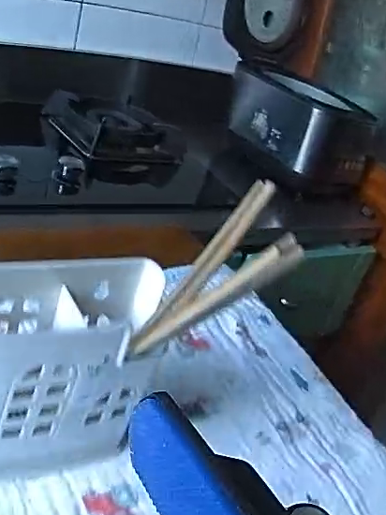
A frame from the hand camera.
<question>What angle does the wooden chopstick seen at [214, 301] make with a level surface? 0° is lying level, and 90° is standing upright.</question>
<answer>58 degrees</answer>
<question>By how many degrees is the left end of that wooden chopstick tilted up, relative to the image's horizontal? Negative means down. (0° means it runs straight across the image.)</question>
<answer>-32</answer>
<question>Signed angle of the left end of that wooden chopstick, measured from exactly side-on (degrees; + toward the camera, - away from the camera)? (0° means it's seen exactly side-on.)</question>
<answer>-28</answer>
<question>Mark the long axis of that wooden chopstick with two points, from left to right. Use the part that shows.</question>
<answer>[125, 354] and [299, 244]</answer>
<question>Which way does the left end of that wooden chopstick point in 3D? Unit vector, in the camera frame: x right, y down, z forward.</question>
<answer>(-0.75, 0.50, 0.44)</answer>
